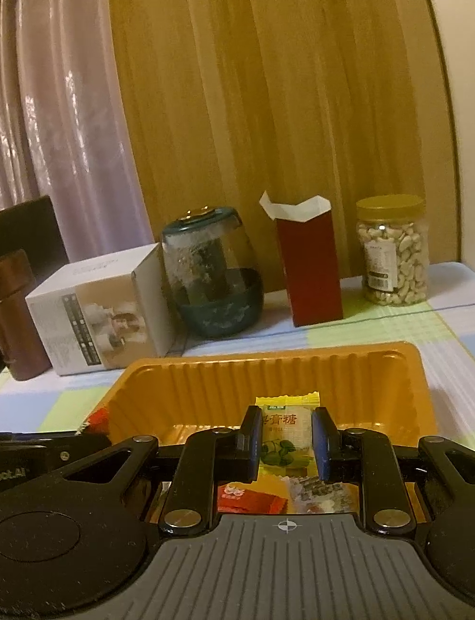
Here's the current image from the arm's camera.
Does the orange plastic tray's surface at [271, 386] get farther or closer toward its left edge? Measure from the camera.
farther

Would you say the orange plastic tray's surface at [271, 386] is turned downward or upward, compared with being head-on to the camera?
down

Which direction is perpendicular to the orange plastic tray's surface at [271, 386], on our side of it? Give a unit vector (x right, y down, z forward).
(-0.34, 0.21, -0.92)

